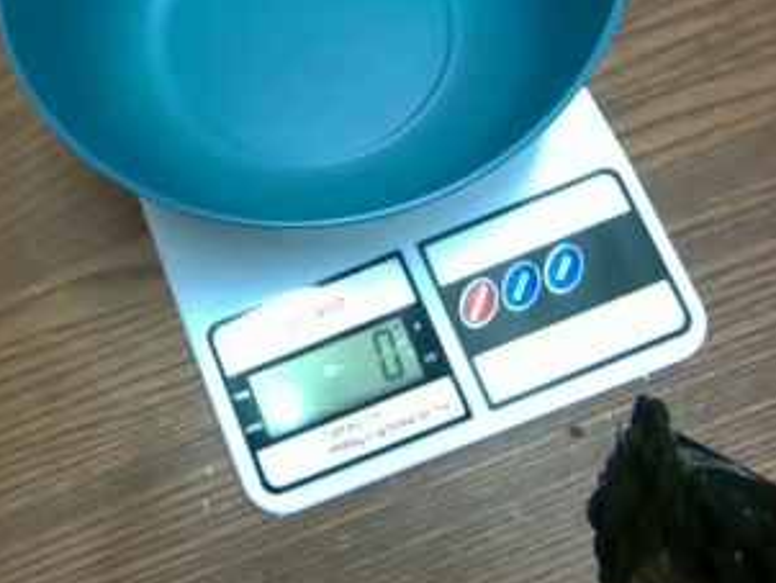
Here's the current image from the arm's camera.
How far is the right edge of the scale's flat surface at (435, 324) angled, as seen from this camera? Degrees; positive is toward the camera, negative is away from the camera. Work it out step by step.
Normal (right, down, forward): [0.07, -0.08, -0.99]
Result: -7

